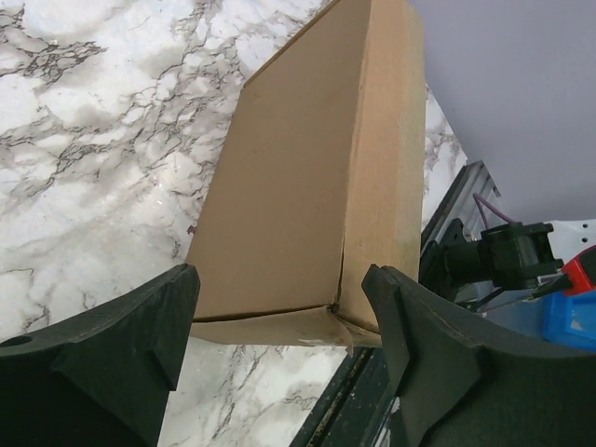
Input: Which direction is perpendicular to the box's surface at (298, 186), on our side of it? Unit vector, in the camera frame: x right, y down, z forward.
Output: (-0.76, -0.37, -0.54)
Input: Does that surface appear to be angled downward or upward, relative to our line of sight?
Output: Upward.
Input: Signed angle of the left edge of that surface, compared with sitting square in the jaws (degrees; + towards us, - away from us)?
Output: -49
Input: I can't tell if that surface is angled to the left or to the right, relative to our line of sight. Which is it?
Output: To the left.
